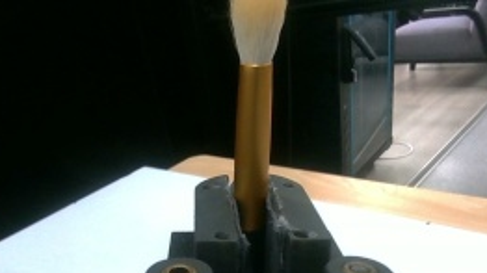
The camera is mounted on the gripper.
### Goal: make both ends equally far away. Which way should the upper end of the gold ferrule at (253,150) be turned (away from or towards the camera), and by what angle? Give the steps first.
Ends: upper (256,64); lower (249,231)
Axis, lower to upper (right, down, forward): x=0.03, y=-1.00, z=-0.05
Result: Turn it away from the camera by 5°.

